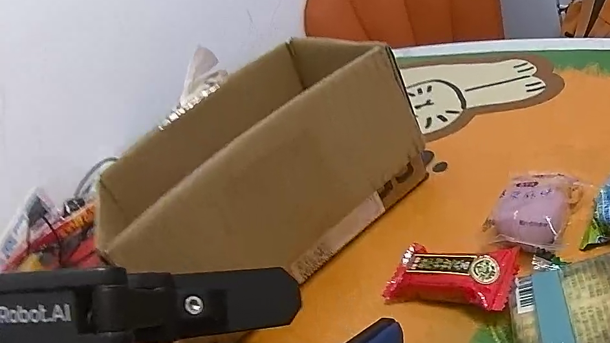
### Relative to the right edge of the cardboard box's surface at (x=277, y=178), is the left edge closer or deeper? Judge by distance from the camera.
closer

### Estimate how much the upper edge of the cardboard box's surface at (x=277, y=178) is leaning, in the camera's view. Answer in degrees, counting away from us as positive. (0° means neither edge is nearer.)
-10

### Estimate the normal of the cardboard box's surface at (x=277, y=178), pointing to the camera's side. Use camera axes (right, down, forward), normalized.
x=0.39, y=0.16, z=-0.91

